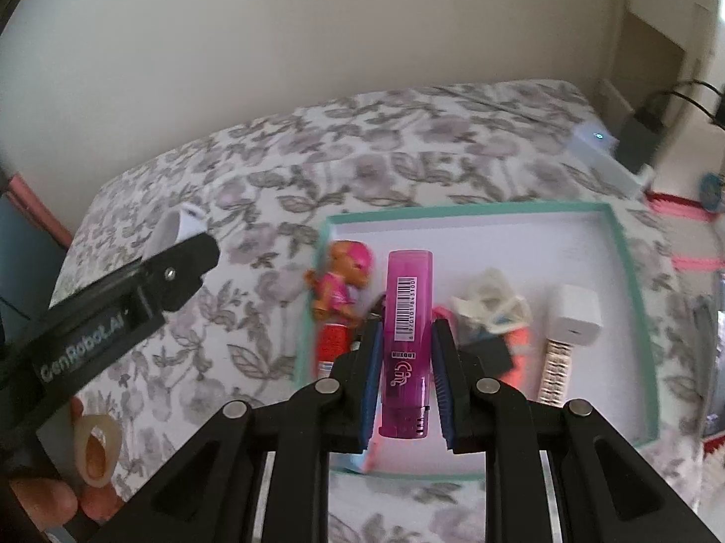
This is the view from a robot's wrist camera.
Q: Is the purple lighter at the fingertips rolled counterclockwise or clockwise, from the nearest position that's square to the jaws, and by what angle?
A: clockwise by 2°
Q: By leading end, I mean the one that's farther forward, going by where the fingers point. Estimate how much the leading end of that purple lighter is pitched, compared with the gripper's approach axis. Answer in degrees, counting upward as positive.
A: 57
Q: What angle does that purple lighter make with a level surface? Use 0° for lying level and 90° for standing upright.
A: 13°
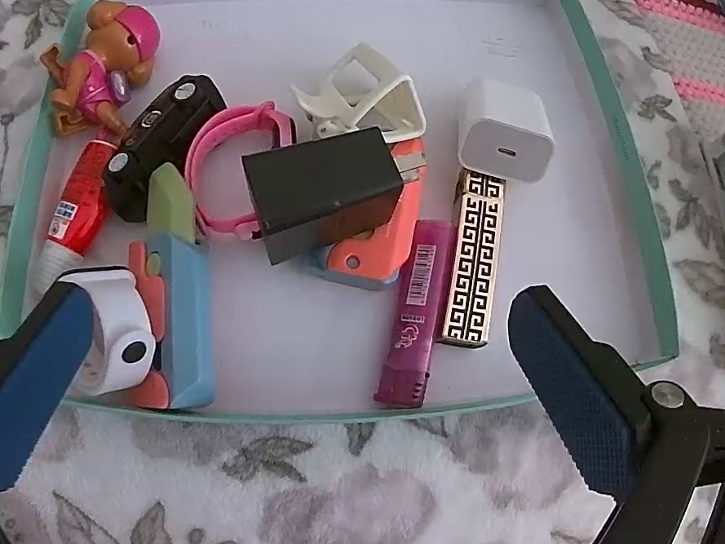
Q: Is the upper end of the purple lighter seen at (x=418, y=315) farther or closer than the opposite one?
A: farther
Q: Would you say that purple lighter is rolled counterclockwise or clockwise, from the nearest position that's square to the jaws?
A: clockwise
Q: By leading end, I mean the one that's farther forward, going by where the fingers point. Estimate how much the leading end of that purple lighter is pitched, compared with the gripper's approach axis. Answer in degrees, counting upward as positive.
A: 48
